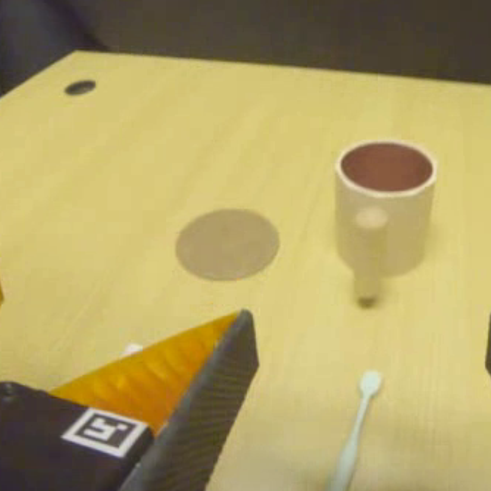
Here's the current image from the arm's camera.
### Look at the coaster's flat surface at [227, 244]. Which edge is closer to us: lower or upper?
the lower edge

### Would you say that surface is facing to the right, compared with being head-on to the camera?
no

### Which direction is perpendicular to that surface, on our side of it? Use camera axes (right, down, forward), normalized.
[-0.15, -0.67, -0.73]

